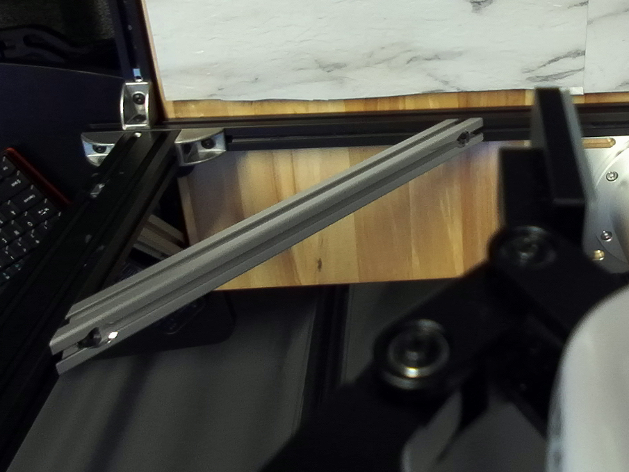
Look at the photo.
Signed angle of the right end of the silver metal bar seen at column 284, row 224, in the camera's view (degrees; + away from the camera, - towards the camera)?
25
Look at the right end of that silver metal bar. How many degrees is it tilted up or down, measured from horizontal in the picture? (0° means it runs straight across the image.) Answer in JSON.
{"direction": "up", "degrees": 28}
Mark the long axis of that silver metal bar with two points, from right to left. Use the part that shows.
column 482, row 121 and column 47, row 349
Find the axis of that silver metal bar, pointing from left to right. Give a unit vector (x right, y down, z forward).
(0.80, -0.43, 0.41)
